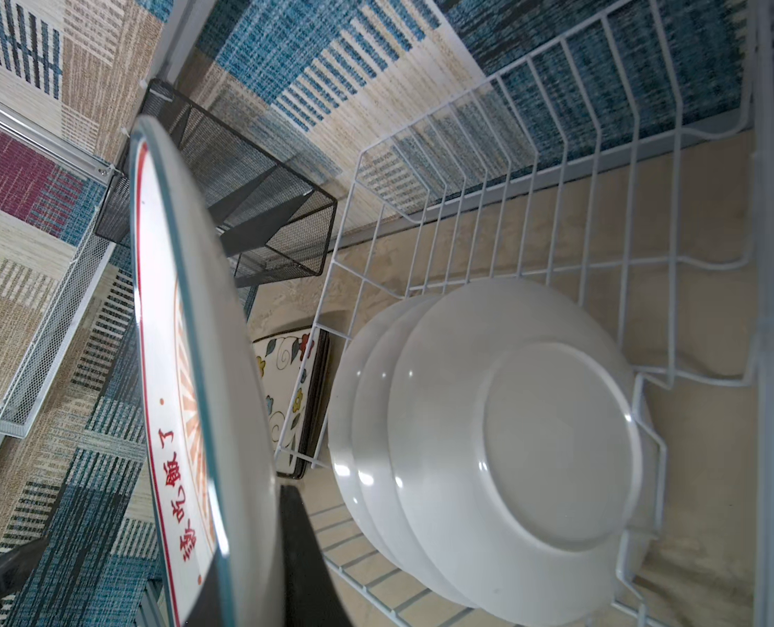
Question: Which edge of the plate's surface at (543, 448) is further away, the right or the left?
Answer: Right.

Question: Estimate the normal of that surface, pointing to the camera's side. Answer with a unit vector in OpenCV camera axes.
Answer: (0.45, -0.22, -0.87)

